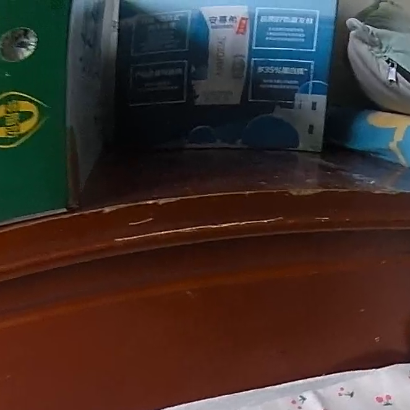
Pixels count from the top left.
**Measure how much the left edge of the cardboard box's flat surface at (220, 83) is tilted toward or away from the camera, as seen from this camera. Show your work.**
Normal (right, down, forward): [-0.19, 0.23, -0.95]
Result: away from the camera by 10°

